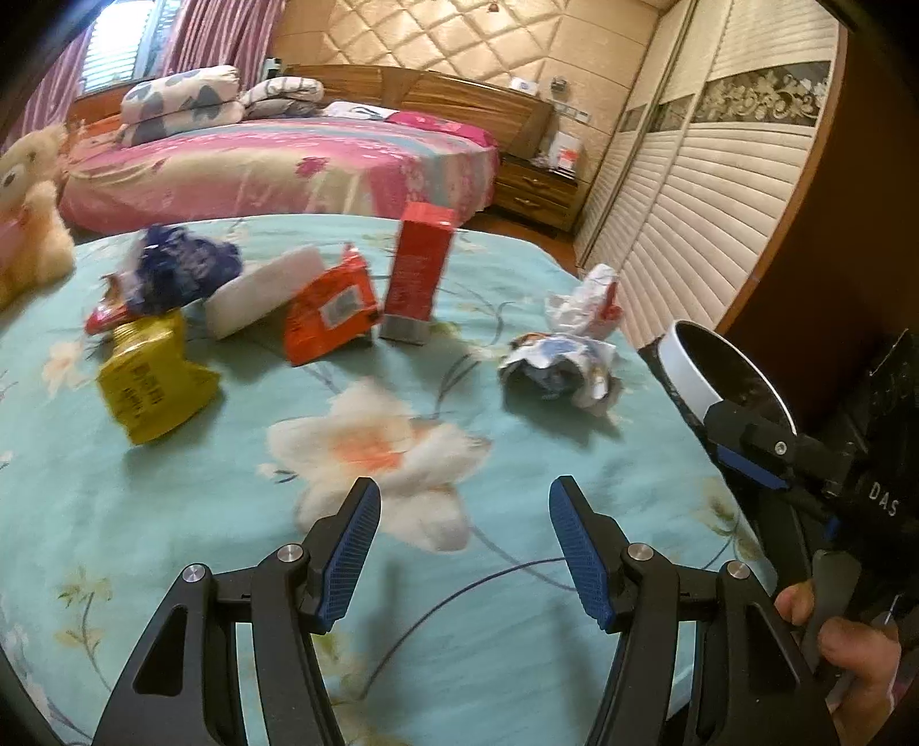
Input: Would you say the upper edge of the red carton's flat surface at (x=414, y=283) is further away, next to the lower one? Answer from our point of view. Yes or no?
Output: no
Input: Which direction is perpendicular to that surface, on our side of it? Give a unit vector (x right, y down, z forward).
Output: [-0.06, 0.61, -0.79]
